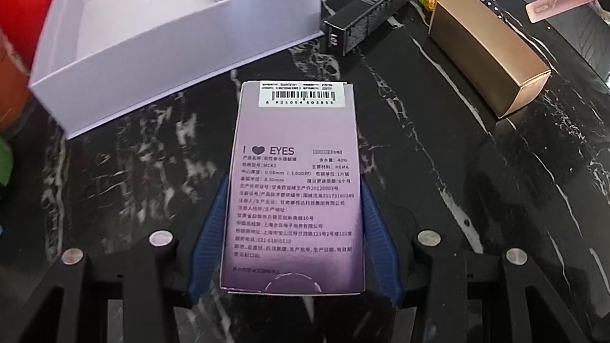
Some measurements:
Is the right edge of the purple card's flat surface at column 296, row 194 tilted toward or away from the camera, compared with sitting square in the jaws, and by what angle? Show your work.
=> Normal (right, down, forward): x=0.04, y=-0.35, z=-0.94
Line between the fingertips: x=1.00, y=0.00, z=0.06
Result: Toward the camera by 1°
